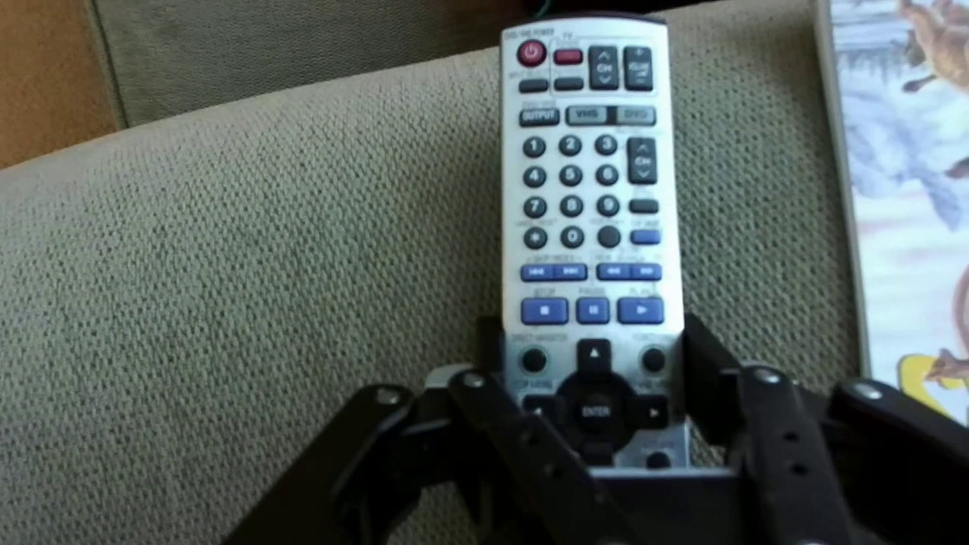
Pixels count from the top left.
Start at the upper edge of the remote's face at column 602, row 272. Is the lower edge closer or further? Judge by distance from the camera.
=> Closer
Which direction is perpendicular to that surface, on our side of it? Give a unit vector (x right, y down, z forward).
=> [-0.03, -0.19, -0.98]
